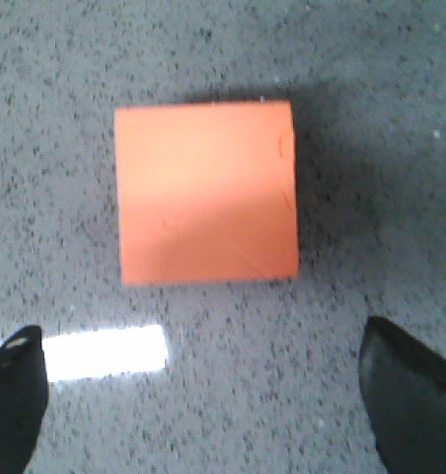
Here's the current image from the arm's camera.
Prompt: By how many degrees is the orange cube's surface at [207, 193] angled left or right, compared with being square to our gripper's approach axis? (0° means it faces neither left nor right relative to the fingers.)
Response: Right by 3 deg

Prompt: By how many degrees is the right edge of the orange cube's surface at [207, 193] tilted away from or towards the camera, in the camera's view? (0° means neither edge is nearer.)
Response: Away by 3 deg

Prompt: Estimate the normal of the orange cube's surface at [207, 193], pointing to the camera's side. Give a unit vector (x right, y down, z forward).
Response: [0.08, -0.01, -1.00]

